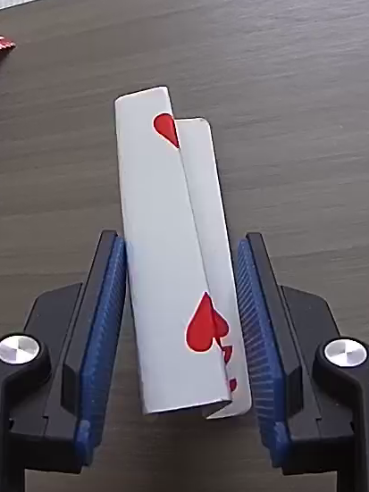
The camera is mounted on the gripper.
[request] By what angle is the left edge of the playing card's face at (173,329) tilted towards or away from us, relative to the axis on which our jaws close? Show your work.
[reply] Normal (right, down, forward): (-0.15, -0.41, -0.90)
Line between the fingertips: (1.00, 0.00, 0.01)
Result: Away from us by 9 degrees.
